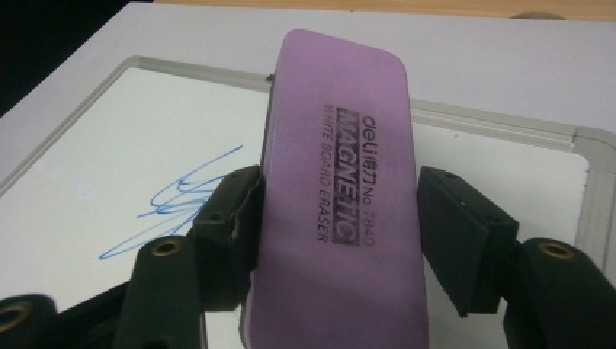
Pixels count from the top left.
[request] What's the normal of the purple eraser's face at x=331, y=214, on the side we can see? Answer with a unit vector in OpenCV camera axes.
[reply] (0.18, -0.38, -0.91)
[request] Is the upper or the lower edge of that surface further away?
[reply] Upper.
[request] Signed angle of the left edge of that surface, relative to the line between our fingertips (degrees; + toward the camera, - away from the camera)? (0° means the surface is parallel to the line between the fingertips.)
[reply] 10
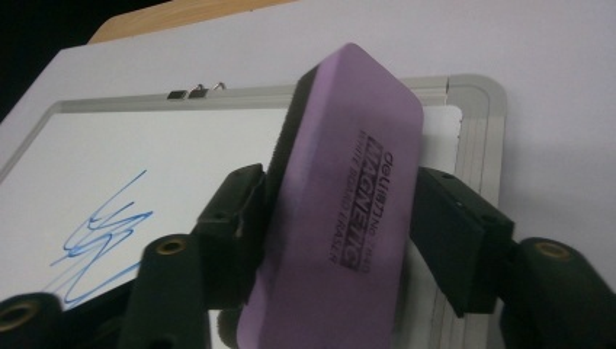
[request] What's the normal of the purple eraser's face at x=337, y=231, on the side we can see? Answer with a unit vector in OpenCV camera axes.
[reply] (0.47, -0.17, -0.87)
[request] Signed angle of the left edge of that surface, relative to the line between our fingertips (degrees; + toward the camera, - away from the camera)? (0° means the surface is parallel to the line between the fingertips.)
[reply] 27
